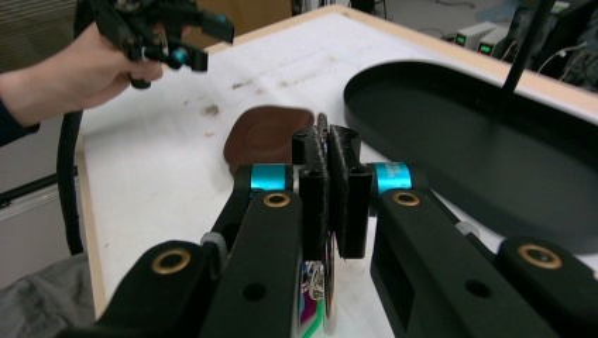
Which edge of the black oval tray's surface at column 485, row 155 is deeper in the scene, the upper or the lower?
Upper

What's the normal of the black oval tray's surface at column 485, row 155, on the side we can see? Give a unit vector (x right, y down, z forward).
x=-0.11, y=-0.70, z=-0.71

